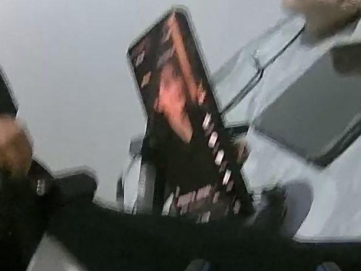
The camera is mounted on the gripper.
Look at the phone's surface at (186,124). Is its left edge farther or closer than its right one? Farther
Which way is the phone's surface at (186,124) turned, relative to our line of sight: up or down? Down
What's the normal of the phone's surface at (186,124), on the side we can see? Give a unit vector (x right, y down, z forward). [-0.75, 0.12, -0.65]
